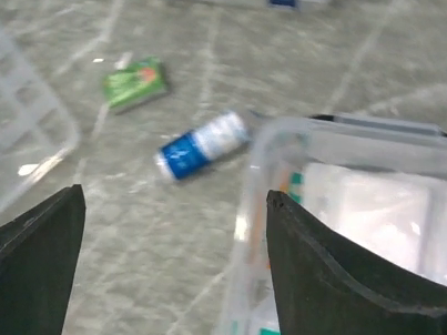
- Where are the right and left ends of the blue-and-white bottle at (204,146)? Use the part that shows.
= (248,122) and (161,171)
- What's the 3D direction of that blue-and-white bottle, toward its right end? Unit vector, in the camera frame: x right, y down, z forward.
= x=0.87, y=-0.49, z=0.00
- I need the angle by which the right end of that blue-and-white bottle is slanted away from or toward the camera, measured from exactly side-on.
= 1 deg toward.
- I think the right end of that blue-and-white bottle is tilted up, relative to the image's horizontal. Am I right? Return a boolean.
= True
